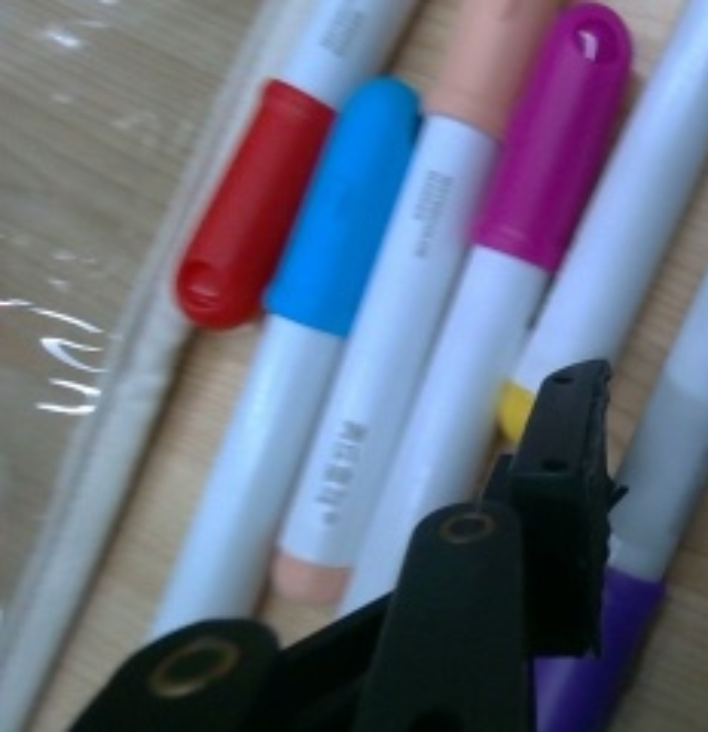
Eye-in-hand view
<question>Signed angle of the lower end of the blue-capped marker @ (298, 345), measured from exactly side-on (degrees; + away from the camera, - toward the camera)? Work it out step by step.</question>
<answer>Ends: lower (197, 640); upper (392, 79)
Axis, upper to lower (right, down, forward): x=-0.30, y=0.94, z=0.14
Result: 9</answer>
